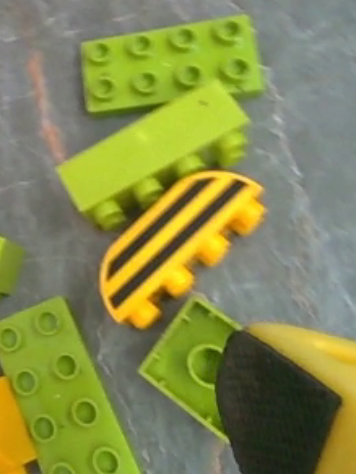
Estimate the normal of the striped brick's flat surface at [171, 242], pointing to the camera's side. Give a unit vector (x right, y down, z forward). (-0.02, -0.14, -0.99)
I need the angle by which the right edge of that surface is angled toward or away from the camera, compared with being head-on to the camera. 2° toward the camera
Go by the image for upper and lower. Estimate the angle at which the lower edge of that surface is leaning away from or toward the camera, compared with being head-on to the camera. 8° toward the camera
